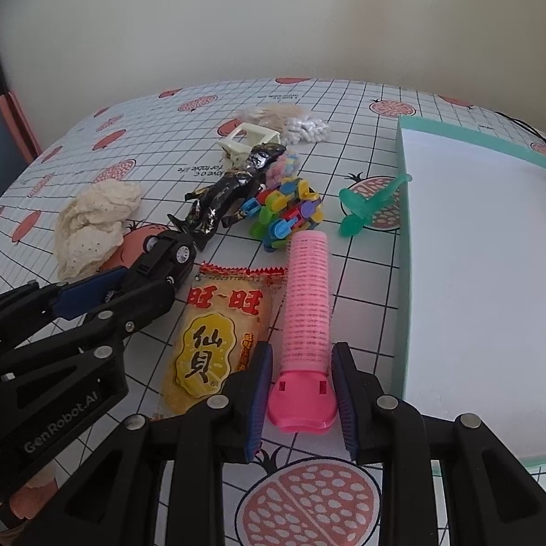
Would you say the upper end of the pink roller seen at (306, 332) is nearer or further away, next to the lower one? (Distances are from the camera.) further away
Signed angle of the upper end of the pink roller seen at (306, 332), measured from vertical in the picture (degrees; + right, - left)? 2
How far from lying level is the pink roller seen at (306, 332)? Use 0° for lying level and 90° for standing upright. 2°
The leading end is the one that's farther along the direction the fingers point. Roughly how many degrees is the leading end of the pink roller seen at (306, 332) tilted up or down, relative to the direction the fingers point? up by 39°
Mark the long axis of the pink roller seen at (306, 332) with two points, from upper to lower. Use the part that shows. (309, 230) and (302, 433)
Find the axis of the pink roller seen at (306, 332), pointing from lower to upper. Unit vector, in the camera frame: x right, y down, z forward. (0.10, -0.80, 0.59)
